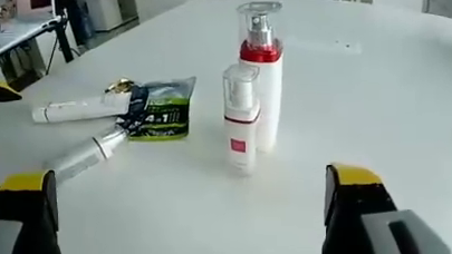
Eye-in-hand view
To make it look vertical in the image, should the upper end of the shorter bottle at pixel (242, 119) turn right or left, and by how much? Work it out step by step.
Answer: Ends: upper (239, 63); lower (242, 175)
Result: Turn it 2 deg right.
